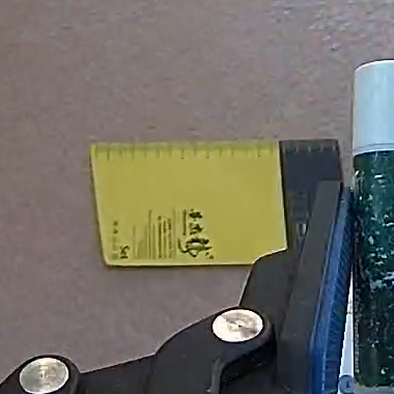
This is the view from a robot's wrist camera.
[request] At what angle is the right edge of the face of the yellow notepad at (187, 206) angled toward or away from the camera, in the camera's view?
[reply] 5 degrees toward
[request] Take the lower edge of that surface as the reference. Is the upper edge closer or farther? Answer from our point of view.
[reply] farther
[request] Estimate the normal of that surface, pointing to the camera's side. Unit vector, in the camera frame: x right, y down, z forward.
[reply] (-0.07, -0.35, -0.94)
